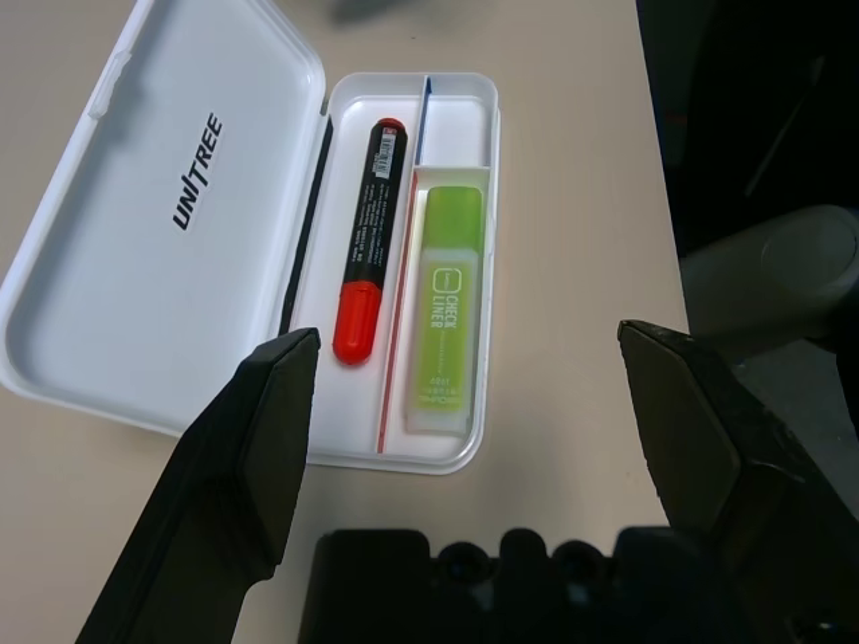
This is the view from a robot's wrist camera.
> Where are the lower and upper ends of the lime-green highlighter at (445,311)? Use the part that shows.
(438,434) and (452,186)
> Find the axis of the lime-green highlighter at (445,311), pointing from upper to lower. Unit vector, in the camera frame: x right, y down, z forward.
[-0.06, 0.91, -0.41]
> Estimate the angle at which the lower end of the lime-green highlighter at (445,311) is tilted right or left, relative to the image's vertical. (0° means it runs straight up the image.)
3° left
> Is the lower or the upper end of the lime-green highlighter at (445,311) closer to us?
lower
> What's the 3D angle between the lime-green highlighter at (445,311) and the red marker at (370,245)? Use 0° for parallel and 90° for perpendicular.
2°
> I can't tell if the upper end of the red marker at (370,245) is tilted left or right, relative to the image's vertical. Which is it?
right
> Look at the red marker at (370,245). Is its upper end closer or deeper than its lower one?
deeper
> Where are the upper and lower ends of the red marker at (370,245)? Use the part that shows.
(392,118) and (350,364)
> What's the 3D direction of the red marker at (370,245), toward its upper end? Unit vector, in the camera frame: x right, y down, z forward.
[0.10, -0.91, 0.40]
